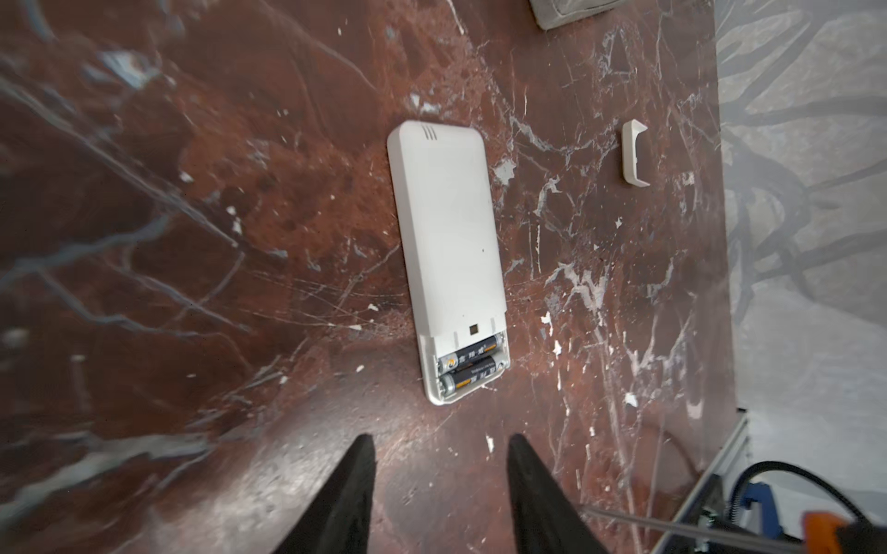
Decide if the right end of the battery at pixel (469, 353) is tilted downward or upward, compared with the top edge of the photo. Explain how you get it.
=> Ends: right (502, 338); left (437, 368)
Result: Up.
